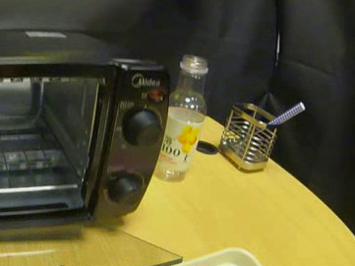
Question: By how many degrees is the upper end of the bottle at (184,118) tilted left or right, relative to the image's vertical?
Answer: right by 12°

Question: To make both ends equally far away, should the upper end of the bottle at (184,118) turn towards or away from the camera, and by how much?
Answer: turn it away from the camera by 8°

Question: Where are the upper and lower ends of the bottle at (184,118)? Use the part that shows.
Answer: (194,55) and (168,180)

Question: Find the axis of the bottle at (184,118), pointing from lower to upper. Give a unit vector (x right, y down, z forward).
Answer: (0.22, -0.96, -0.18)

